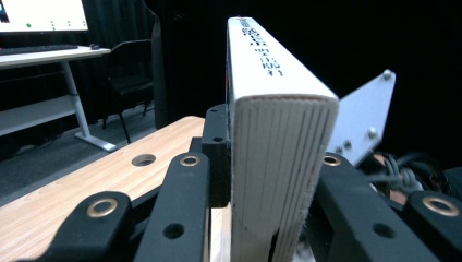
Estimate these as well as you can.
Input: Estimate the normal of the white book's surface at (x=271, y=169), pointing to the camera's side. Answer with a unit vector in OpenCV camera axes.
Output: [-0.02, 0.48, -0.88]
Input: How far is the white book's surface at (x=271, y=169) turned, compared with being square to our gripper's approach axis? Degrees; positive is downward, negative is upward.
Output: 11
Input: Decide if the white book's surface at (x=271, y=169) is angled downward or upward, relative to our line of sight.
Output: downward
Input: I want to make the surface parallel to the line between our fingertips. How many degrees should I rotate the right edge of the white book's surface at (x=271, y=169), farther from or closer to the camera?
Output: turn it 1 deg farther from the camera
